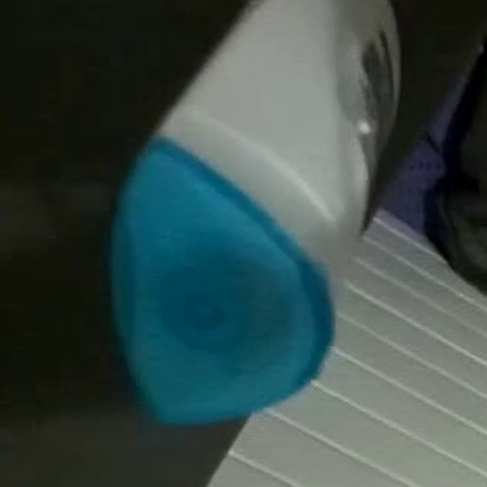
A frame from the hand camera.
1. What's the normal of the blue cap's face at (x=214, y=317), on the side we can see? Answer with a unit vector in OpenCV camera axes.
(-0.34, 0.23, -0.91)
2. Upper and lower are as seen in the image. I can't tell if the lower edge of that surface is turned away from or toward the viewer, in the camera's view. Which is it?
Away.
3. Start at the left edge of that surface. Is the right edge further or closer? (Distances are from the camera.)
Closer.
